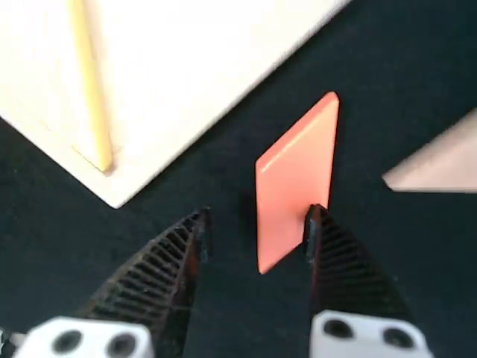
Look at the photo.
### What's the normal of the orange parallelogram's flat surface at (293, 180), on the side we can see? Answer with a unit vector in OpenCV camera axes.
x=0.06, y=0.54, z=-0.84

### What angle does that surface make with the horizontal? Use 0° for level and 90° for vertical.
7°

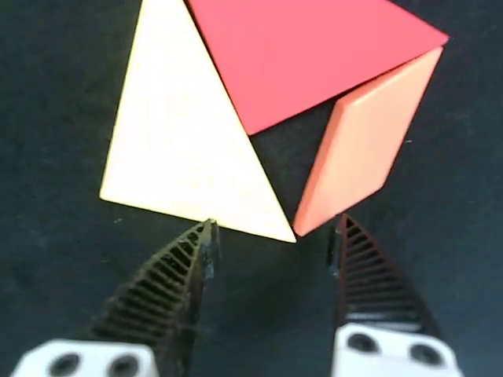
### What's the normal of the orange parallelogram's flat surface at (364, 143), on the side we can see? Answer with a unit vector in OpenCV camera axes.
x=0.29, y=0.49, z=-0.82

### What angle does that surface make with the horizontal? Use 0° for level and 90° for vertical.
5°

